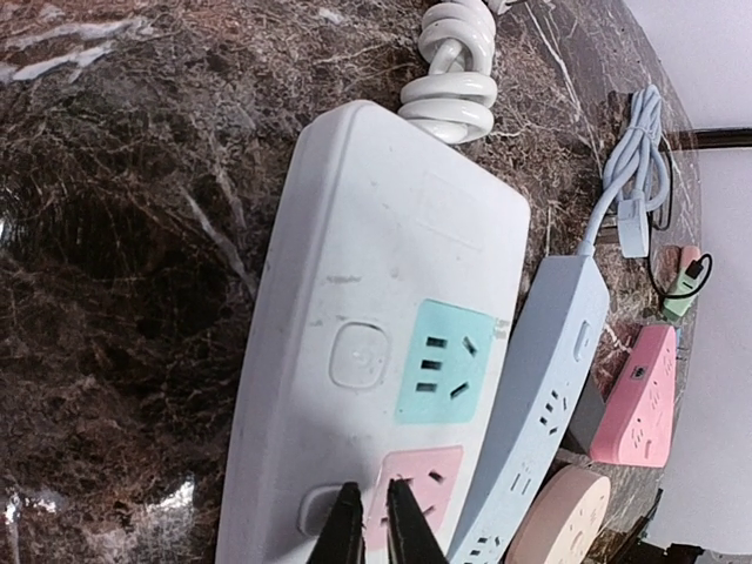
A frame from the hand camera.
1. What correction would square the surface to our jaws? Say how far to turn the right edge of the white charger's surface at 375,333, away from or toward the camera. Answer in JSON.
{"turn": "toward", "degrees": 36}
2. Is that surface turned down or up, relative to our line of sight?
Down.
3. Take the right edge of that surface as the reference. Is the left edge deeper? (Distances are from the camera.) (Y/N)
N
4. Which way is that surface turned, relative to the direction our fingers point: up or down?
Up.
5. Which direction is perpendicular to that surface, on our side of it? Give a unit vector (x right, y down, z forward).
(0.59, 0.07, -0.80)
